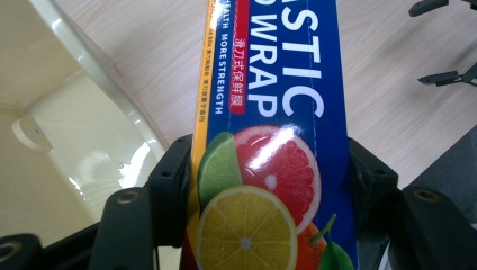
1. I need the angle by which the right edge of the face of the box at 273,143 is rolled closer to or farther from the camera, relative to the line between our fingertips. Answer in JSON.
{"direction": "farther", "degrees": 4}
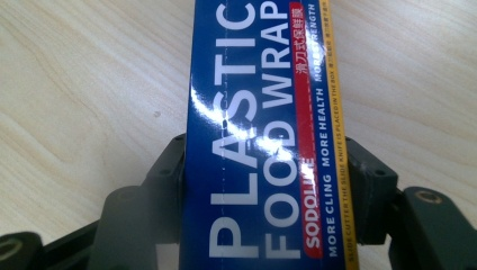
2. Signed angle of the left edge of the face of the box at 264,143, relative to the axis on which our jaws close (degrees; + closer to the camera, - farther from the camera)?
-3
